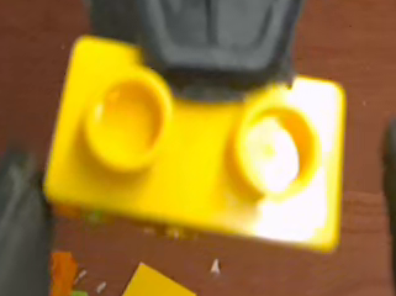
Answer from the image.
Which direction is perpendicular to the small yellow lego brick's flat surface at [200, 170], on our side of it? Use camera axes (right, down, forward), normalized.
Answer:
(-0.02, 0.00, -1.00)
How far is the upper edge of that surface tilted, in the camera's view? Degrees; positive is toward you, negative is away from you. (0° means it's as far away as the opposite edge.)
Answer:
1
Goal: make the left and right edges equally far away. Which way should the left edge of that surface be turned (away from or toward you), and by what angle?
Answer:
Turn it 1 deg toward me
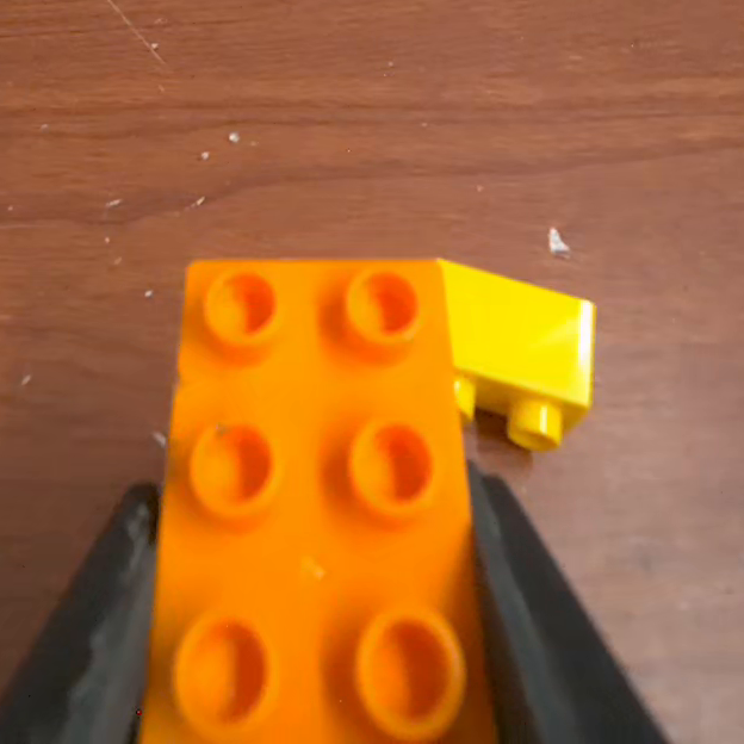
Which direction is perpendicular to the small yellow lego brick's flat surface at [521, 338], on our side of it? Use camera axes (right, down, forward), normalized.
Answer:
(0.27, -0.23, -0.93)
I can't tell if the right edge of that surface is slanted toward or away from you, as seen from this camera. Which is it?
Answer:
Away
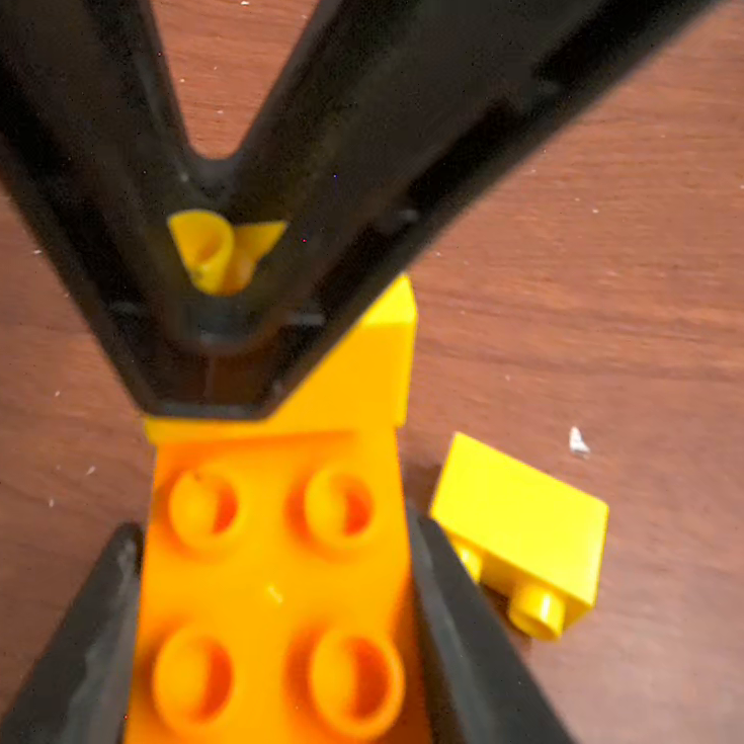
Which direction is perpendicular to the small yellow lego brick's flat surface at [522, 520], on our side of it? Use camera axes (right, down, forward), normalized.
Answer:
(0.16, -0.48, -0.86)
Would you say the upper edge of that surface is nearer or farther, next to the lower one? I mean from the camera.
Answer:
Farther
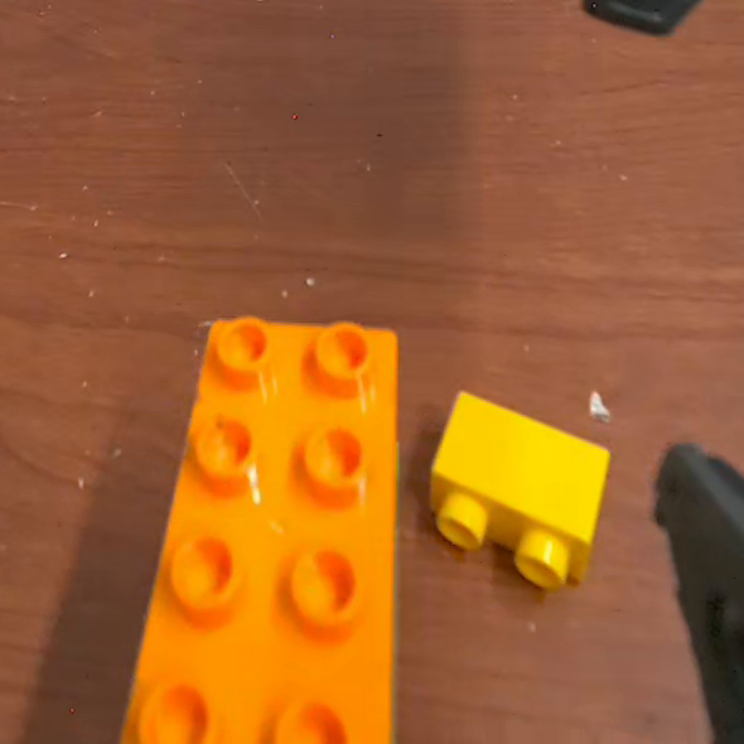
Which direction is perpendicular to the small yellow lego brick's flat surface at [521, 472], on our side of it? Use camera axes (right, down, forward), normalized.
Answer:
(0.03, -0.59, -0.81)
